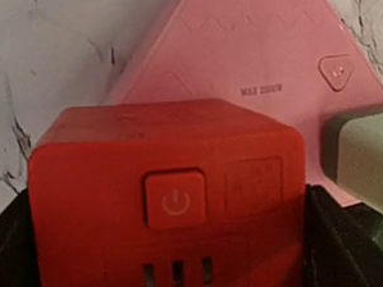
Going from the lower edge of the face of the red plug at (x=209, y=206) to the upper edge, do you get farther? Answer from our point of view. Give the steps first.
Normal (right, down, forward): [0.21, 0.21, -0.96]
Result: No.
